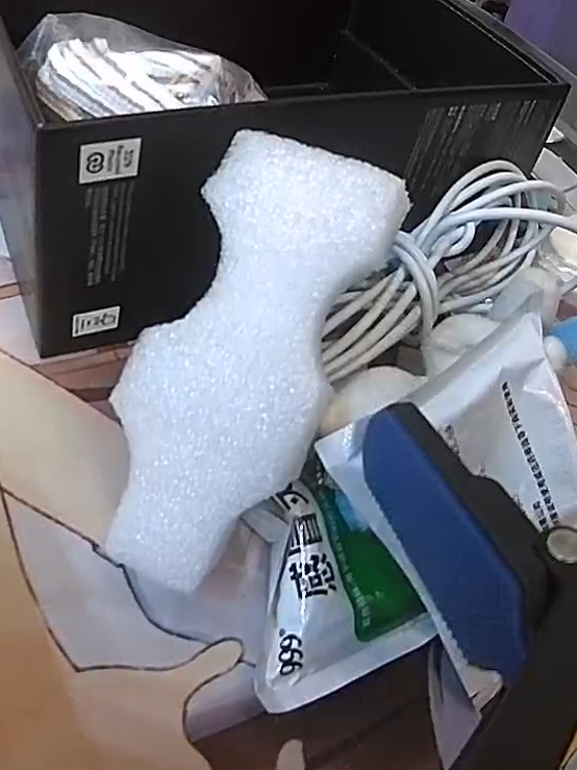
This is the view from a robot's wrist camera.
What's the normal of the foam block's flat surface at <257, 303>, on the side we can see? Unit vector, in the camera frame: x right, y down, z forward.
x=0.07, y=0.07, z=-0.99
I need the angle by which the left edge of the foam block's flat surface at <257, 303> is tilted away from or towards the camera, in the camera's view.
Towards by 1 degree.
